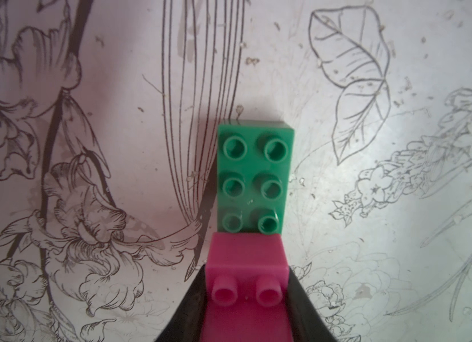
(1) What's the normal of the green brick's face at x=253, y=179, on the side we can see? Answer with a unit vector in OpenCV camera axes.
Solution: [-0.06, 0.30, -0.95]
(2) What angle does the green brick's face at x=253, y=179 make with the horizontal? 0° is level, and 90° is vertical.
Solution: 3°
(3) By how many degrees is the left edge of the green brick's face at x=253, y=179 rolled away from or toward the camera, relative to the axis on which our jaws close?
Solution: 0°
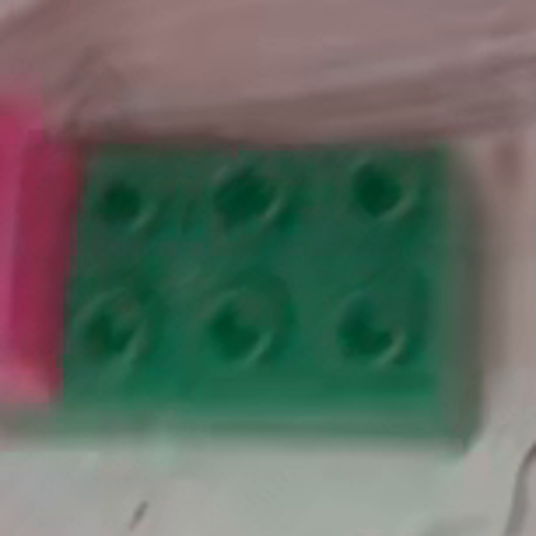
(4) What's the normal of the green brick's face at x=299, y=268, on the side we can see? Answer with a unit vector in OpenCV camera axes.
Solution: [-0.29, -0.24, -0.93]
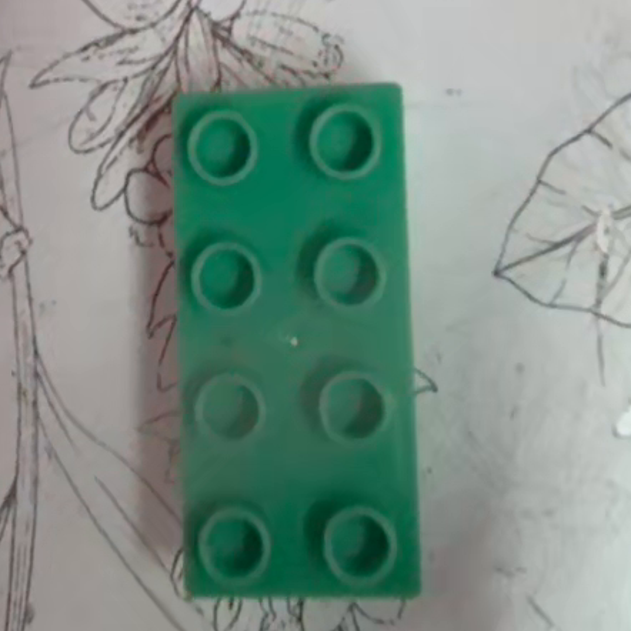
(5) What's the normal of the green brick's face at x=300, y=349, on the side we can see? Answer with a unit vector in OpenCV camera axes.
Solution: [-0.04, 0.07, -1.00]
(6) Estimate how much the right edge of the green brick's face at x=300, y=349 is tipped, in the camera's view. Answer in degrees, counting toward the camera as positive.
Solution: 3
